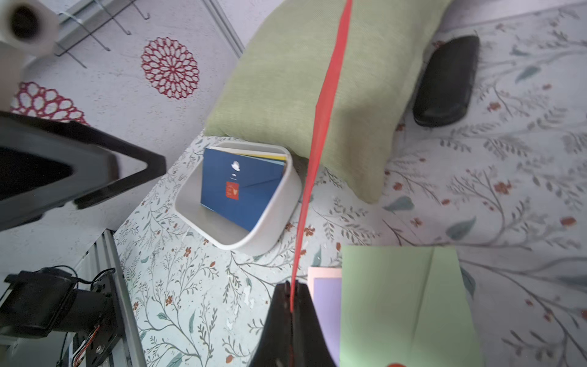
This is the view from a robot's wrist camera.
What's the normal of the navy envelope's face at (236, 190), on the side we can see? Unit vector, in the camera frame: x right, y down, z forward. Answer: x=-0.61, y=0.00, z=-0.79
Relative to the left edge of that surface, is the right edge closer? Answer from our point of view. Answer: yes
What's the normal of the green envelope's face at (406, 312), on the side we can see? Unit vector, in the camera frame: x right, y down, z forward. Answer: x=-0.45, y=-0.55, z=-0.70
